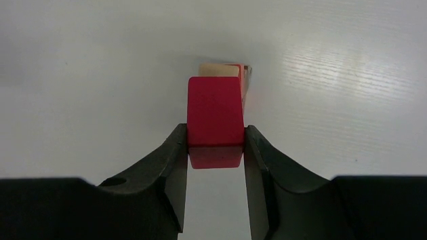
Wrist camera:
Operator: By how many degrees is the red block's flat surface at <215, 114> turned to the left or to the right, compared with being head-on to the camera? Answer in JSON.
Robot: {"direction": "left", "degrees": 1}
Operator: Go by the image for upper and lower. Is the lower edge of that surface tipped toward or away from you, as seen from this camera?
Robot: Toward
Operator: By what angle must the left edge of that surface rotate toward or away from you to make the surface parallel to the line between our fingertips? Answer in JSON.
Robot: {"turn": "none", "degrees": 0}
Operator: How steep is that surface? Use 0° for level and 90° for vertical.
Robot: 36°
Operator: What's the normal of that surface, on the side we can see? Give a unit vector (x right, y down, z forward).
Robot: [-0.03, -0.39, -0.92]
